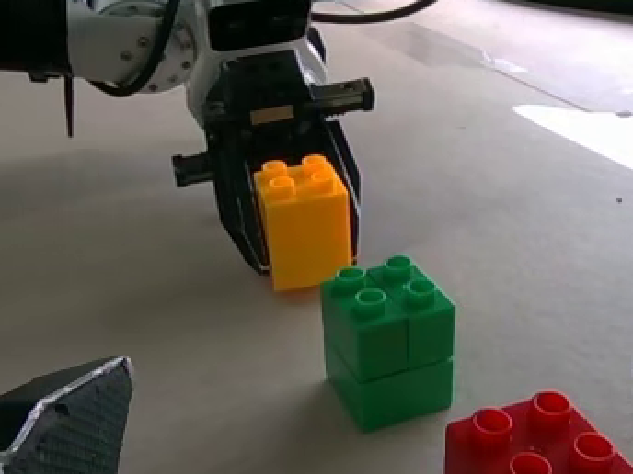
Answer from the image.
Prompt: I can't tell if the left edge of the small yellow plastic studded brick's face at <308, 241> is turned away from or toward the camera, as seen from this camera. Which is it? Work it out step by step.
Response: Normal (right, down, forward): (0.21, 0.52, -0.83)
Result: toward the camera

